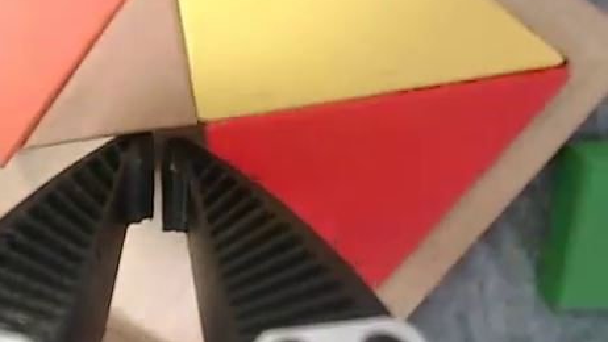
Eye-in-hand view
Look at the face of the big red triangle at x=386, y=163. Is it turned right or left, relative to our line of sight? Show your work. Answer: Normal (right, down, forward): (0.17, 0.42, -0.89)
Result: Right.
